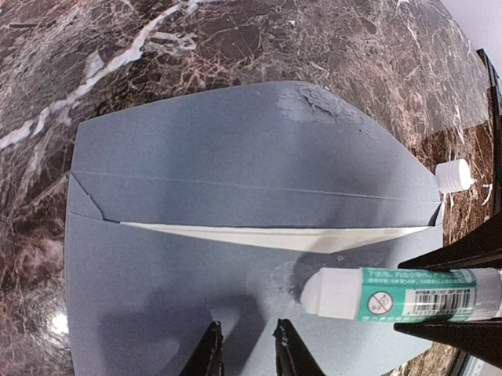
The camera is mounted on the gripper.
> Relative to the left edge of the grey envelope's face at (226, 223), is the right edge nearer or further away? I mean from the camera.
Further away.
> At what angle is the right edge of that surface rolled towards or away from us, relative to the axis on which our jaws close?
22 deg away.
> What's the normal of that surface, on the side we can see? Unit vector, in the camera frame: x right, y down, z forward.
[0.38, -0.14, -0.91]
